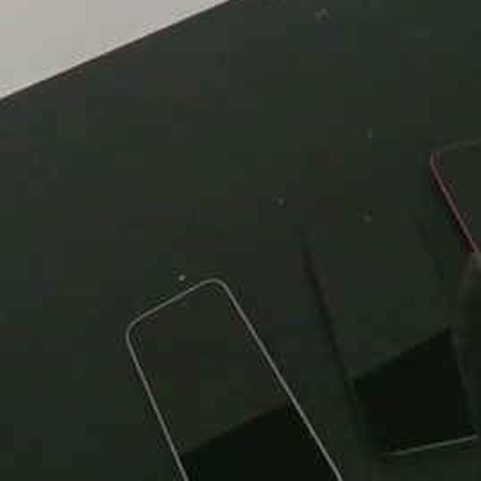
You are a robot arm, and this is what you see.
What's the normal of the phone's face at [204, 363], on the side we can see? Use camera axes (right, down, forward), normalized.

(-0.20, -0.57, -0.80)

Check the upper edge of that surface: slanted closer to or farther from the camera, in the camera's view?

farther from the camera

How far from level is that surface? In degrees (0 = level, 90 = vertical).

1 deg

